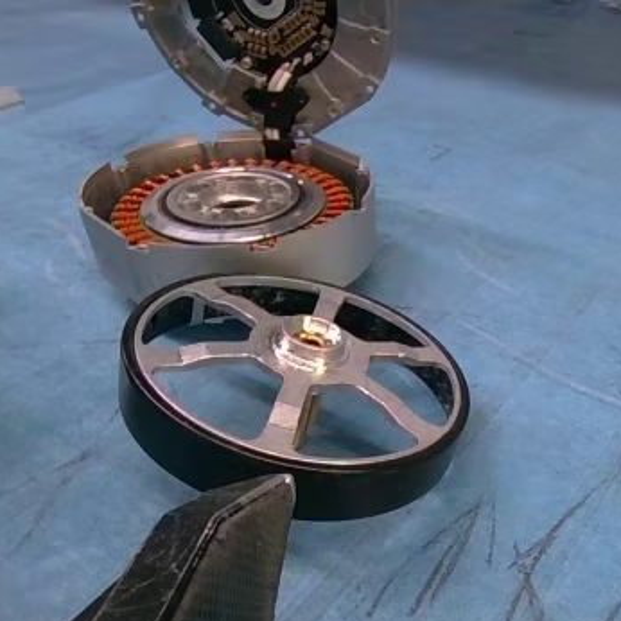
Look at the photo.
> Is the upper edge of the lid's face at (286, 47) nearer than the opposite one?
yes
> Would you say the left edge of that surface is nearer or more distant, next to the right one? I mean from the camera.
more distant
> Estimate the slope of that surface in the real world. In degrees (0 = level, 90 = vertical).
84°
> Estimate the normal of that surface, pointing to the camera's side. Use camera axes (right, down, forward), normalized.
(-0.33, 0.45, -0.83)
